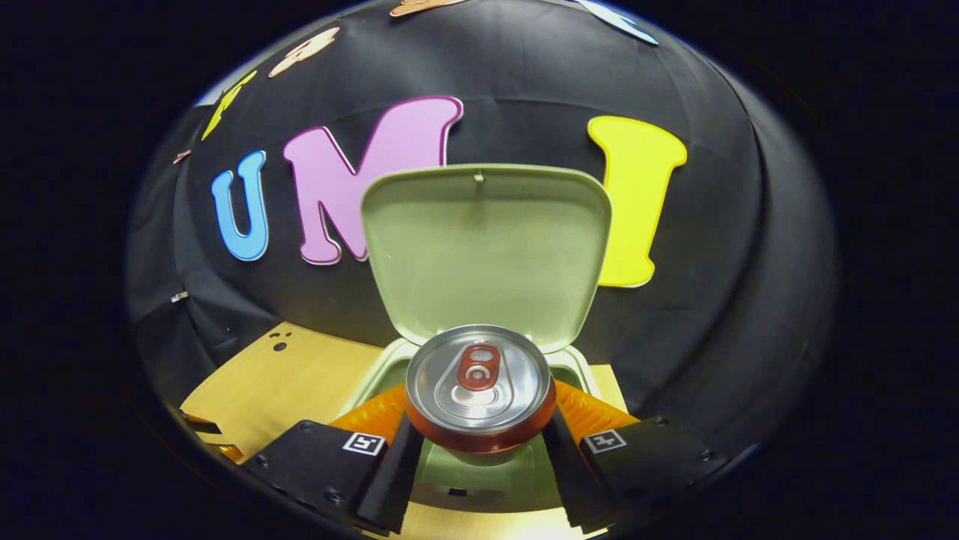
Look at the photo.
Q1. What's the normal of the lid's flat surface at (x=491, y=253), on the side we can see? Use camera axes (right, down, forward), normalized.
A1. (-0.12, 0.49, -0.86)

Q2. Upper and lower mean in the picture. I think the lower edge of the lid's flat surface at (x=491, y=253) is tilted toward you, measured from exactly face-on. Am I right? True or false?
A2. false

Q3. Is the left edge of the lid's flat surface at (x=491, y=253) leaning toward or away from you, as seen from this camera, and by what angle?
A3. away from me by 5 degrees

